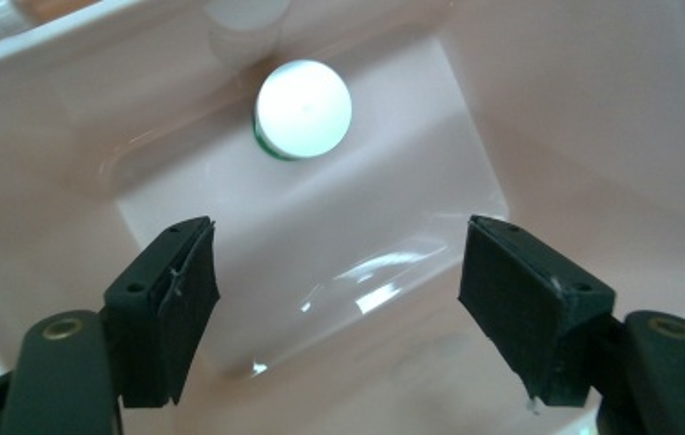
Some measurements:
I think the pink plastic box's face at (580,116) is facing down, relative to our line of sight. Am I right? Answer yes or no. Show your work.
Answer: Normal (right, down, forward): x=-0.88, y=0.40, z=-0.23
Result: yes
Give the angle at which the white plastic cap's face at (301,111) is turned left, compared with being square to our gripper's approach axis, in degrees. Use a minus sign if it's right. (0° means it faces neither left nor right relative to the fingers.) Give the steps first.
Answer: Normal (right, down, forward): x=0.24, y=0.08, z=-0.97
Fingers: x=-0.10, y=-0.30, z=0.95
Result: -8
